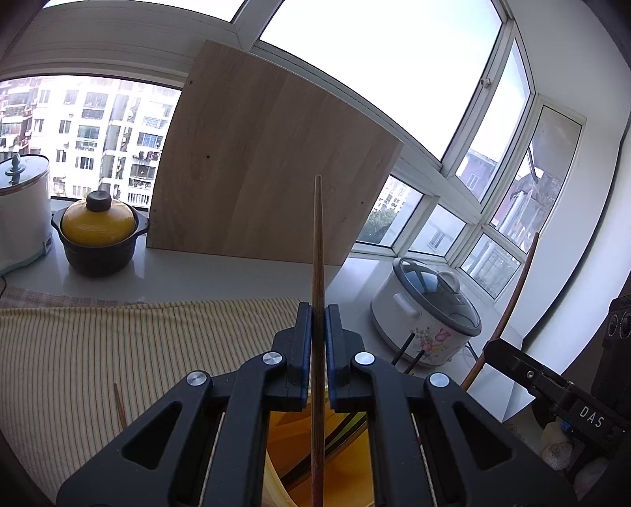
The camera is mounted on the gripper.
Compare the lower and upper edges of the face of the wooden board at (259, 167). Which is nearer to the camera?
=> upper
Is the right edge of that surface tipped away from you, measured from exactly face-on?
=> yes
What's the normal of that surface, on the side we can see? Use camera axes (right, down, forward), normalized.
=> (0.49, 0.54, -0.68)
